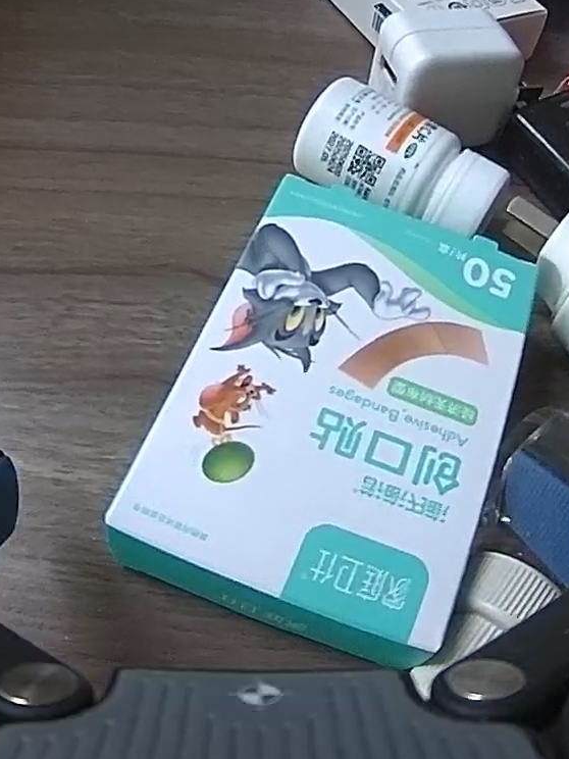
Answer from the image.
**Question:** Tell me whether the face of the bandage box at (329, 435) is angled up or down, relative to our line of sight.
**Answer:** up

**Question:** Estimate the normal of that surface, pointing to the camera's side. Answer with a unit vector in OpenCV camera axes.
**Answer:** x=0.09, y=-0.42, z=-0.90

